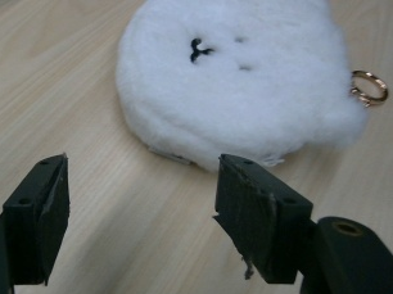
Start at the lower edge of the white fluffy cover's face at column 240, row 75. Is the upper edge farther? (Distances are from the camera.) yes
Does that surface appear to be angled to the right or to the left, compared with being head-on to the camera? right
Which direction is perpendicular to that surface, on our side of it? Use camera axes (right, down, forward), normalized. (0.24, -0.40, -0.88)
